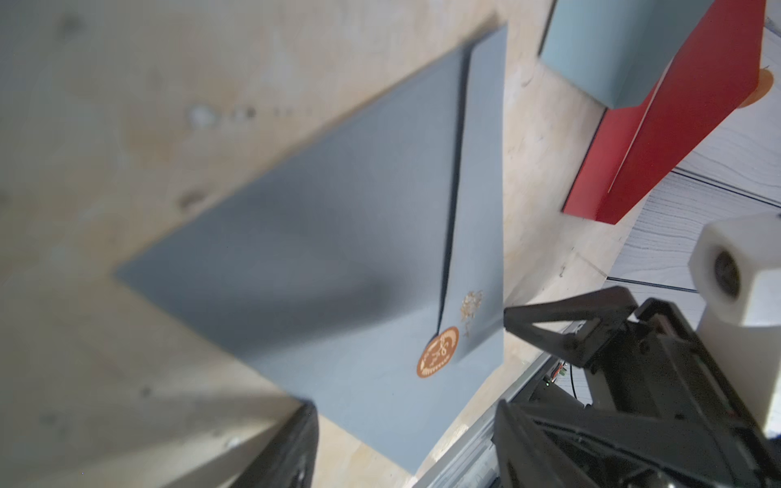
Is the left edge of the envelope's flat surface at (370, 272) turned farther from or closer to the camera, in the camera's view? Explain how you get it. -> Normal (right, down, forward): [0.62, 0.40, -0.67]
Result: closer to the camera
